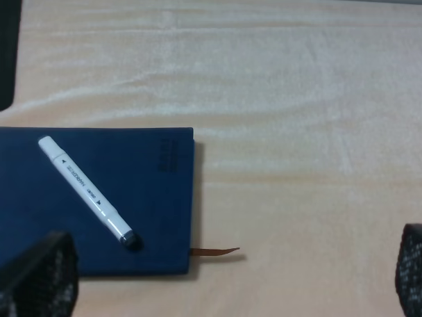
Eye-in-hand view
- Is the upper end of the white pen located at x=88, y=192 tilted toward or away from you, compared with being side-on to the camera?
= away
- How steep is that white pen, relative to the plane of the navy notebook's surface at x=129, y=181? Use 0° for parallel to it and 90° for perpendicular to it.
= 1 deg
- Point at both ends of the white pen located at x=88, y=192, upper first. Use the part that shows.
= x=41, y=138 and x=132, y=243
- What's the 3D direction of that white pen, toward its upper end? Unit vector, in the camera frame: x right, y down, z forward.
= x=-0.67, y=-0.60, z=0.45
